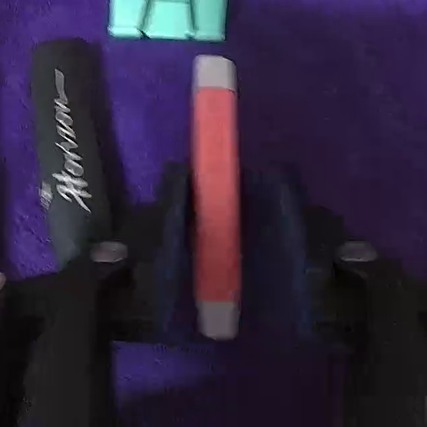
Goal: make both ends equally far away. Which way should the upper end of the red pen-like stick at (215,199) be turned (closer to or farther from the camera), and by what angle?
Turn it closer to the camera by 10 degrees
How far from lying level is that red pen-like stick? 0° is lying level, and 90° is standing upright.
1 degree
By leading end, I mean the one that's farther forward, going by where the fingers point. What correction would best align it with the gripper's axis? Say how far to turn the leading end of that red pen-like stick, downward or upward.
Turn it downward by 48 degrees
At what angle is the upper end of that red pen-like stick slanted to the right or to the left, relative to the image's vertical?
To the left by 1 degree
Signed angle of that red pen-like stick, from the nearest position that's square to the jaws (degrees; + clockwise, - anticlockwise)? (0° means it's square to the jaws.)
-2
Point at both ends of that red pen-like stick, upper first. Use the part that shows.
(213,55) and (219,340)
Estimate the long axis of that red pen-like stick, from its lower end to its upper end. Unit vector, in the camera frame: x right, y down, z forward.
[-0.02, -0.99, 0.12]
